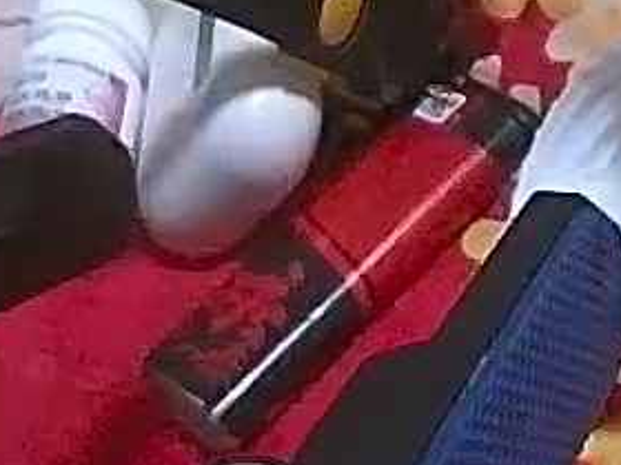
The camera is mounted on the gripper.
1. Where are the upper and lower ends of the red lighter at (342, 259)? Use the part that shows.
(513, 89) and (178, 429)
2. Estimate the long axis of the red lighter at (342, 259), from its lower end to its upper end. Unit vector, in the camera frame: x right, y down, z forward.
x=0.70, y=-0.66, z=0.29
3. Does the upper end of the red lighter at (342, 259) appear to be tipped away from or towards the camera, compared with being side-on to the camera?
away
